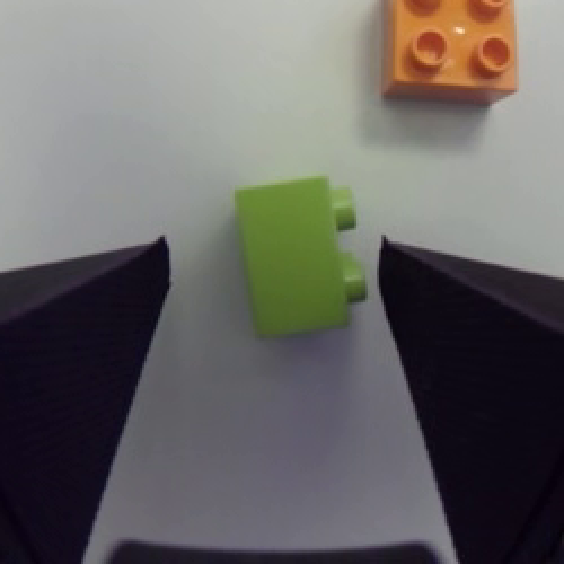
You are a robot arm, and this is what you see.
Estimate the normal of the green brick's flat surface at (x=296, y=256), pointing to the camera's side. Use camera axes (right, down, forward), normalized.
[-0.03, 0.19, -0.98]
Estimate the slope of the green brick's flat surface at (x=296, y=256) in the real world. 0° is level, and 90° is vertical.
1 degree
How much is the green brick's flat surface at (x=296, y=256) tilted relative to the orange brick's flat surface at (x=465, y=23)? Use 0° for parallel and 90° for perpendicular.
1 degree
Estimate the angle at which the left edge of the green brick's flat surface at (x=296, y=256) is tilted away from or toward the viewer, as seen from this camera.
0 degrees
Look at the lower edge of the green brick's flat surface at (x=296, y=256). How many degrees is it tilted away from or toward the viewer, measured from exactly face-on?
8 degrees away
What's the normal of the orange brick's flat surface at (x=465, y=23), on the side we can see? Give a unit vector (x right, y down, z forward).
[-0.03, 0.18, -0.98]
